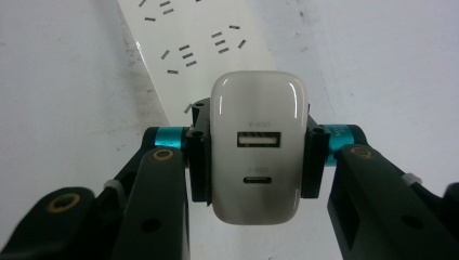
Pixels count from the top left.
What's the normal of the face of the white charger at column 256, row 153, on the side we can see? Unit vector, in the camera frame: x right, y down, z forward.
(-0.04, 0.16, -0.99)

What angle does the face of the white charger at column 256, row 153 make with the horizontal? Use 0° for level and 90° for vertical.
15 degrees.

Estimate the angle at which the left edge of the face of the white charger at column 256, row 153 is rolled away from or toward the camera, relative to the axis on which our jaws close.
3 degrees away.

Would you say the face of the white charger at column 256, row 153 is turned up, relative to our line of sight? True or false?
False.

